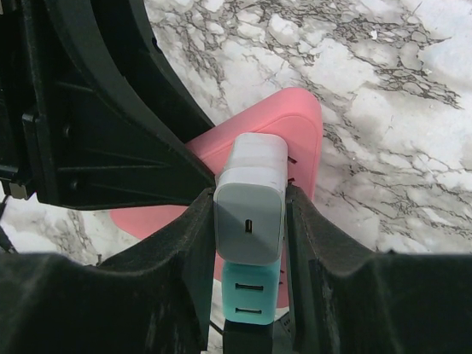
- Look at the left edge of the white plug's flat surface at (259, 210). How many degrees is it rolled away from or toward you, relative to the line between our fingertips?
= Away by 3 deg.
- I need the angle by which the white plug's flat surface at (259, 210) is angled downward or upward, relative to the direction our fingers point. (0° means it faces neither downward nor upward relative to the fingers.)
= Up by 29 deg.
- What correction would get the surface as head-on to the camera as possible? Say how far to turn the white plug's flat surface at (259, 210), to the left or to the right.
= Turn it right by 6 deg.
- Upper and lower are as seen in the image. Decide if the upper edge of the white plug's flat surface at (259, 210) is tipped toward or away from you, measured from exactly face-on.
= Toward.
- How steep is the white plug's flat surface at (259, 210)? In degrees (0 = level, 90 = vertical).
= 37 deg.
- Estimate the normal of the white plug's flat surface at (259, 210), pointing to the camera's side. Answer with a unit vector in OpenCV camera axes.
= [-0.15, 0.43, -0.89]
